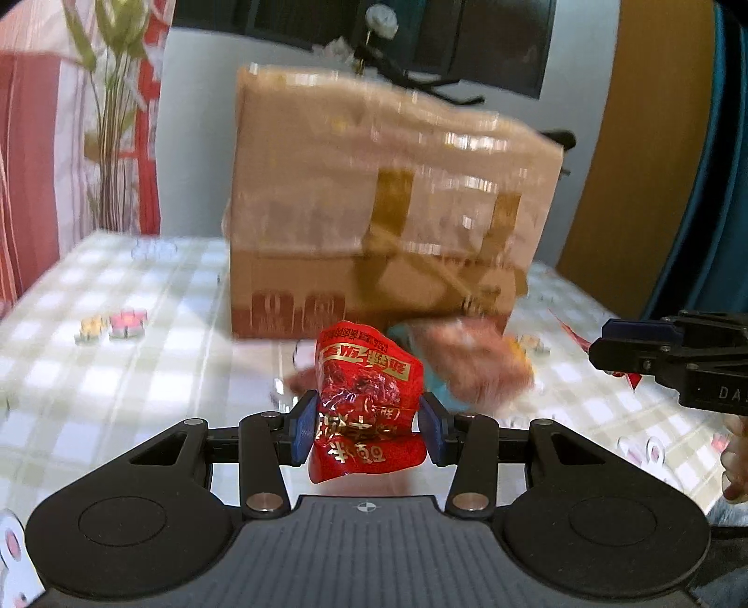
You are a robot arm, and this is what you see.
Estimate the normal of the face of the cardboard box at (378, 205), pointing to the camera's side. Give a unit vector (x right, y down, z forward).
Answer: [0.27, 0.53, -0.81]
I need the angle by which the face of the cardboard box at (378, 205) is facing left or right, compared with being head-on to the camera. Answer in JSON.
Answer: {"direction": "right", "degrees": 17}
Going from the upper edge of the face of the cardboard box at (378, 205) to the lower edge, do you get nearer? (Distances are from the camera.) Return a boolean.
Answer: False
